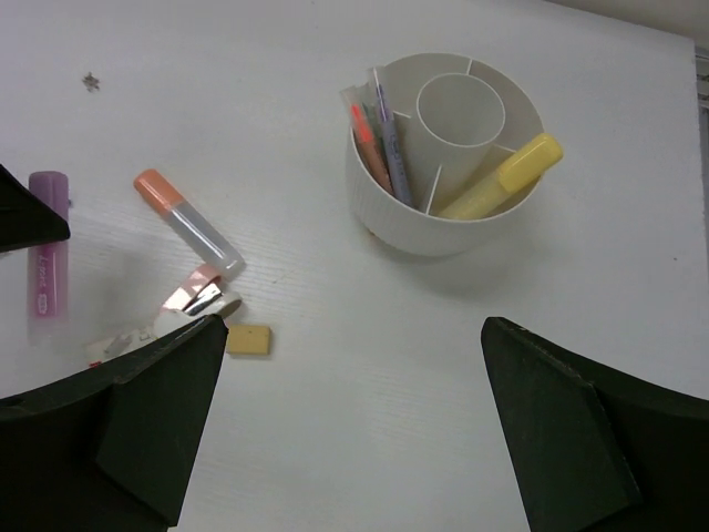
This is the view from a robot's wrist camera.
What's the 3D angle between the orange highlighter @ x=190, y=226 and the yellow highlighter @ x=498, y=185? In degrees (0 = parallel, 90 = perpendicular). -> 84 deg
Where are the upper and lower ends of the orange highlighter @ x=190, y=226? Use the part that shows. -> x=140, y=174 and x=236, y=274
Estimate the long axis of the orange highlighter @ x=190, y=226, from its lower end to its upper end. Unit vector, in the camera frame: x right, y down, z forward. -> x=-0.70, y=-0.71, z=0.04
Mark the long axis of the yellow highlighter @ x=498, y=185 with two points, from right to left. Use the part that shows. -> x=556, y=141 and x=446, y=226
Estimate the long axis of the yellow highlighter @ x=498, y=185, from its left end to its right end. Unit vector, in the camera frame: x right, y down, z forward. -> x=0.68, y=-0.56, z=-0.47
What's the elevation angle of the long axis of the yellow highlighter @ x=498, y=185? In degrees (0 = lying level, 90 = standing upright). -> 44 deg
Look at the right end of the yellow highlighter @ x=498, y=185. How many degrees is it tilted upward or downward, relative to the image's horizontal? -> upward by 38 deg
